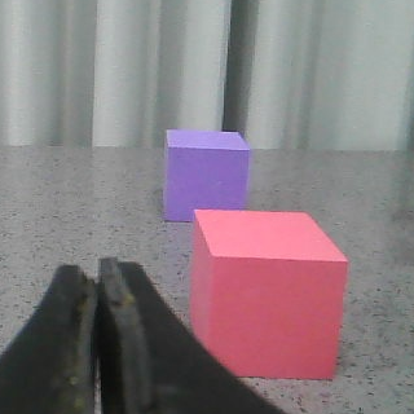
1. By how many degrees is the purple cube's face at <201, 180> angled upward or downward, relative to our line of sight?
down by 18°
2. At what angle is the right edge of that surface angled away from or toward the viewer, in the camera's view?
away by 6°
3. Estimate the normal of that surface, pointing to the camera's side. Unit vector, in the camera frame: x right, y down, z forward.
[0.11, 0.34, -0.93]
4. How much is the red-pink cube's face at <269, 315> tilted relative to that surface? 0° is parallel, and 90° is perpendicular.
1°
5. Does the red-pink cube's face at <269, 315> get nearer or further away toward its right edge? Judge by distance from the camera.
further away
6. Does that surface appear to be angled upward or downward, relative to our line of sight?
down
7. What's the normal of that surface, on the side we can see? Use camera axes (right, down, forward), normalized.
[0.10, 0.35, -0.93]
